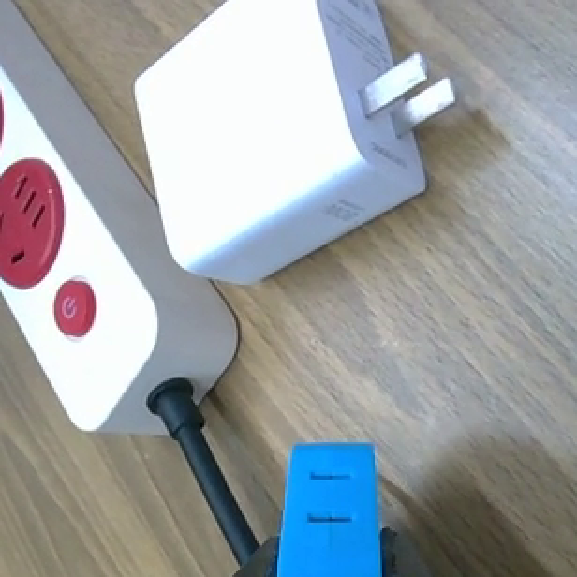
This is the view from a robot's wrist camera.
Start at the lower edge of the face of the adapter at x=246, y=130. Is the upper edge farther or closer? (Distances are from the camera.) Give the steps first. Normal (right, down, forward): x=-0.65, y=-0.14, z=-0.75
Result: farther
